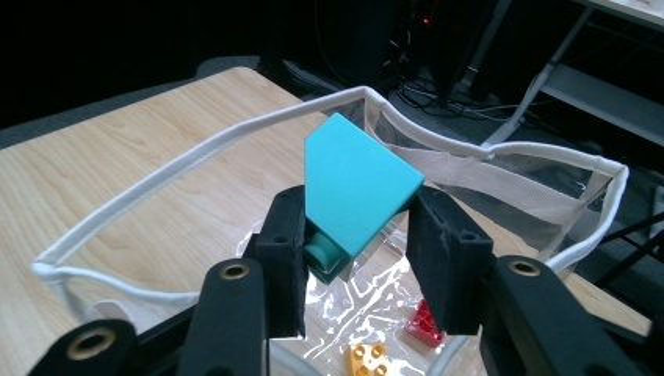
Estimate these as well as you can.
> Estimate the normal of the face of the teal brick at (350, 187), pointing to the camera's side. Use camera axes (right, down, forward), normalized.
(-0.01, -0.47, -0.88)
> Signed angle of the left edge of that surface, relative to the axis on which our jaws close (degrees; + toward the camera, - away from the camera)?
-1
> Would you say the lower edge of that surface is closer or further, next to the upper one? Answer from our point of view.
Closer.
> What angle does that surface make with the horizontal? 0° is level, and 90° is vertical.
18 degrees.
